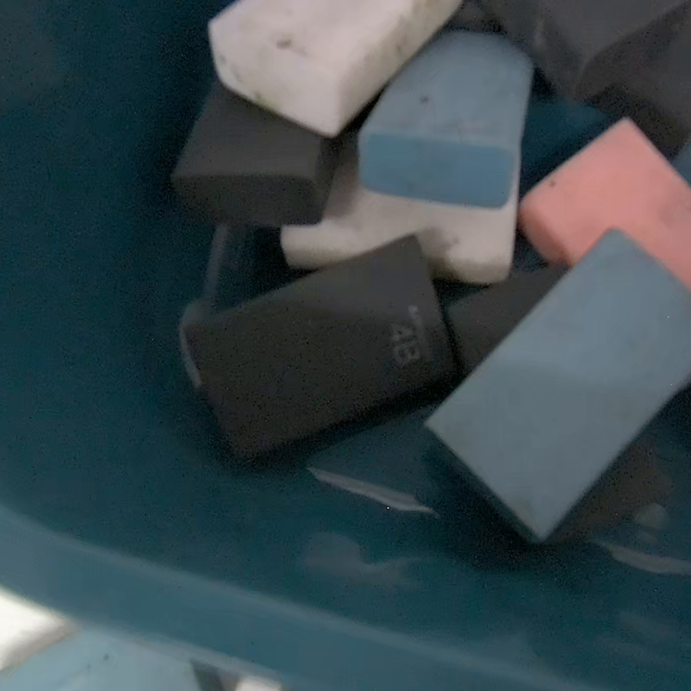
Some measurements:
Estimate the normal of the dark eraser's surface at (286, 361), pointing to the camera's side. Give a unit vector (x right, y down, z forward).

x=-0.10, y=-0.03, z=-0.99

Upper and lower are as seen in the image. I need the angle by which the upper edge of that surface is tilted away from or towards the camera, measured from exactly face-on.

0 deg

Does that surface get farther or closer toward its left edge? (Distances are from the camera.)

farther

